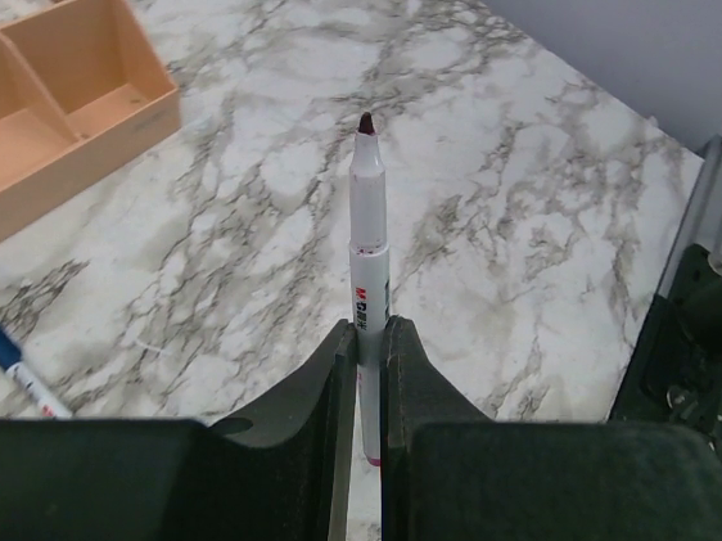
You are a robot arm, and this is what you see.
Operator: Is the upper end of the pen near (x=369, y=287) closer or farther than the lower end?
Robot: closer
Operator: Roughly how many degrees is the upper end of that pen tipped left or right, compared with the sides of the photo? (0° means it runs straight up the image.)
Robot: left by 1°
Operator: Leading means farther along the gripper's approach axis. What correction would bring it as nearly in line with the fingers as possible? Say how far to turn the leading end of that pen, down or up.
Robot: turn it down by 75°
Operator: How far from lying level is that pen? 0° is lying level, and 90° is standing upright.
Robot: 61°
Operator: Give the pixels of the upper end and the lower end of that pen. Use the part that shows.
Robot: (x=366, y=113) and (x=372, y=466)
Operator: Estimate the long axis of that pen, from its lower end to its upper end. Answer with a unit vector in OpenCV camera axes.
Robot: [-0.02, -0.81, -0.58]
